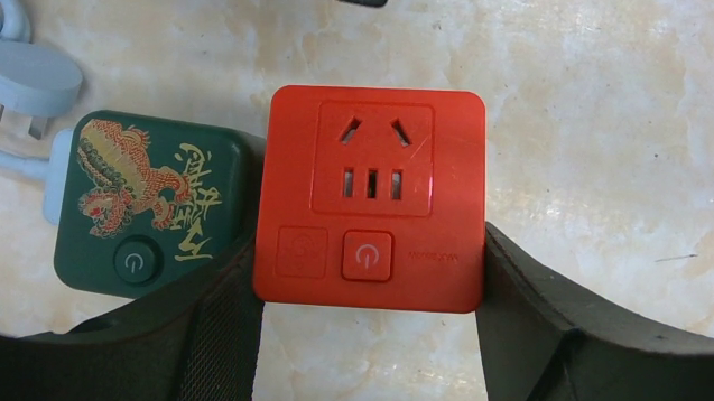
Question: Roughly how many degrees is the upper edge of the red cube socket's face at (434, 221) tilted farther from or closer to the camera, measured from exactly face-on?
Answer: 8 deg farther

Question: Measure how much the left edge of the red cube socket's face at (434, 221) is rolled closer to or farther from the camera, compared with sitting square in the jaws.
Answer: 3 deg farther

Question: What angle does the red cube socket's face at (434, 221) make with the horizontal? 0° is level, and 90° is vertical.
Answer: 12 deg

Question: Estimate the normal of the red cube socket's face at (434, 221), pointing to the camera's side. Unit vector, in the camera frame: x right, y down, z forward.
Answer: [-0.08, -0.18, -0.98]

